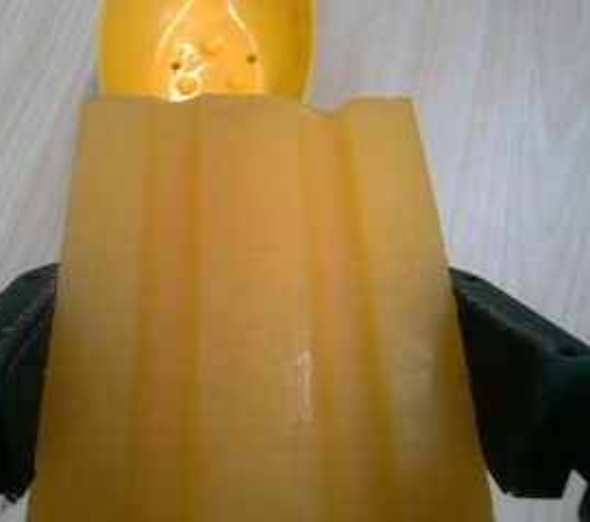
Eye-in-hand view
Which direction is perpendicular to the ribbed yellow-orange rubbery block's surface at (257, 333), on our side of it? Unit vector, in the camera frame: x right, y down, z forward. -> x=0.17, y=-0.31, z=-0.93
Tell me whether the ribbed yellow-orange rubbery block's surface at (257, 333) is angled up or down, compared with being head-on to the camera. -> Up.
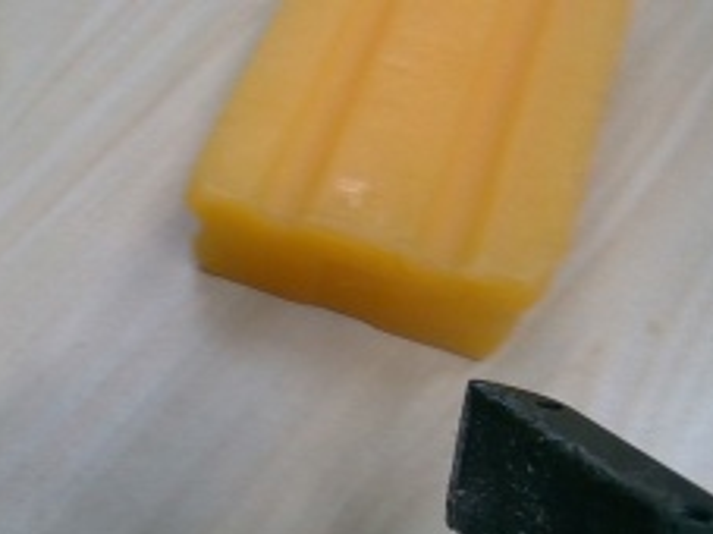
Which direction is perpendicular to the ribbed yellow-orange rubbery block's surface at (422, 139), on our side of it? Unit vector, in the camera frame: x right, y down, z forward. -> x=0.15, y=-0.54, z=-0.83
